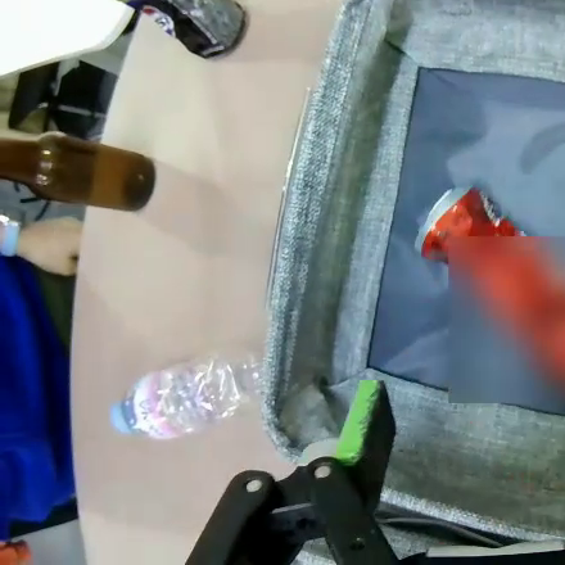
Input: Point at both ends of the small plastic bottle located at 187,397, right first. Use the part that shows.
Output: 262,367 and 113,426
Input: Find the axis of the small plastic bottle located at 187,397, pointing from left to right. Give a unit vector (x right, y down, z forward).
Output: [0.82, -0.39, -0.41]
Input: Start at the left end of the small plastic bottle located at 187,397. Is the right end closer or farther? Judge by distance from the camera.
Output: closer
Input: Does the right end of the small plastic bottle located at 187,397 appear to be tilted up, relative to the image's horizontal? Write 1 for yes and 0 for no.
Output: 1
